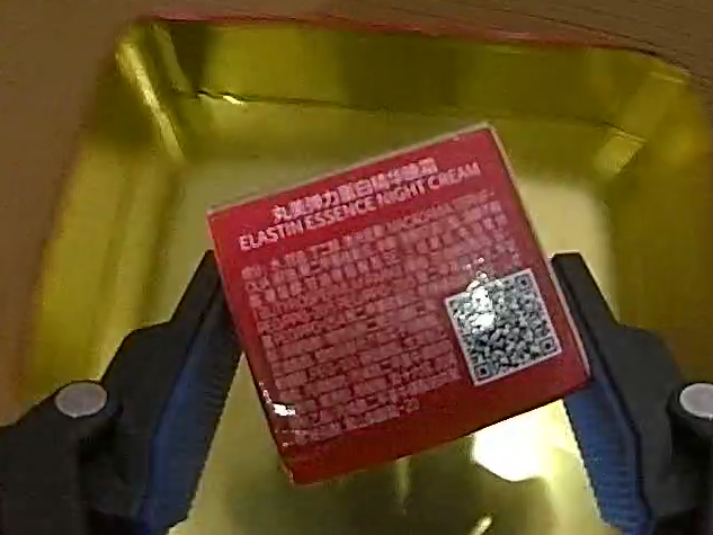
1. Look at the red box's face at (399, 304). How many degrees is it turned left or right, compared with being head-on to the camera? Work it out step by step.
Normal (right, down, forward): (-0.08, -0.16, -0.98)
Result: 1 degree left
